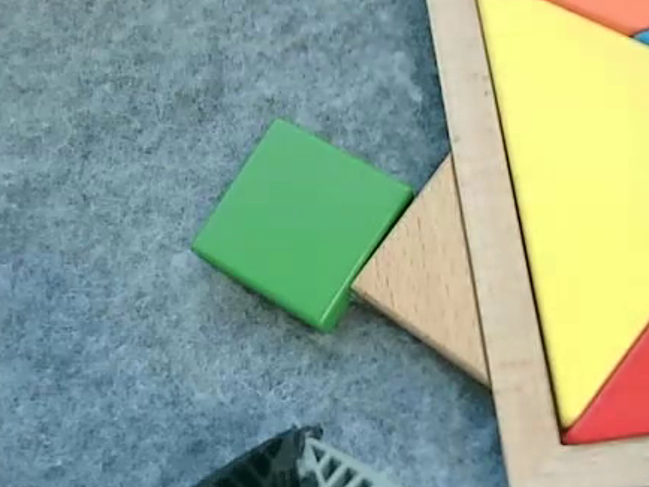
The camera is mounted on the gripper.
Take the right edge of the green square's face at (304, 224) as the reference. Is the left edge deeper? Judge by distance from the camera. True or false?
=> true
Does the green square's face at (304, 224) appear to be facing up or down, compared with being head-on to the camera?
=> up
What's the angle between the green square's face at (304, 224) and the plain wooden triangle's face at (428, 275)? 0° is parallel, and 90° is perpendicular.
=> 2 degrees
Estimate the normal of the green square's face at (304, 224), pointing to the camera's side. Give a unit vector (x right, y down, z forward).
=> [-0.21, -0.32, -0.92]
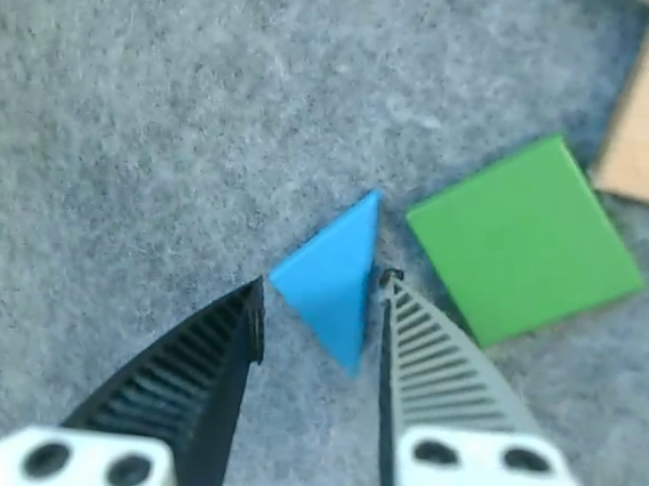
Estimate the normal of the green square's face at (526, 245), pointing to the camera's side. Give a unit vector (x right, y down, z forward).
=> [-0.32, 0.23, -0.92]
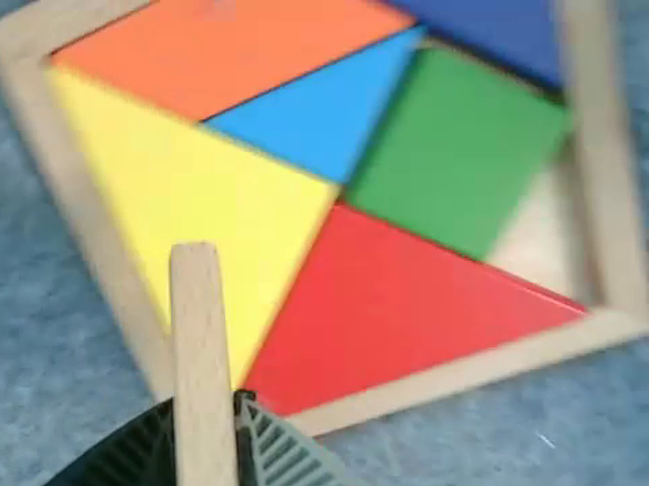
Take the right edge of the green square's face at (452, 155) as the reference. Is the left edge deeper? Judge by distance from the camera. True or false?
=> false
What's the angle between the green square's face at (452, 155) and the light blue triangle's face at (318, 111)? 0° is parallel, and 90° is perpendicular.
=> 1 degree
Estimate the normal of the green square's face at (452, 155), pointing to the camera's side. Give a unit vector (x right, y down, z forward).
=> [0.10, 0.25, -0.96]
